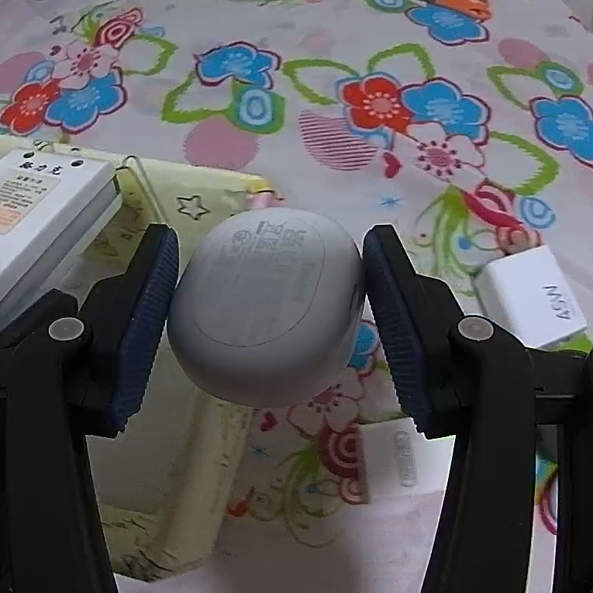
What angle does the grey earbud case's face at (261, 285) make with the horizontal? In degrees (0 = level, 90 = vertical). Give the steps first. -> Normal (right, down, forward): (-0.05, -0.54, -0.84)
Up: (0.00, -0.43, -0.90)
Result: 7°
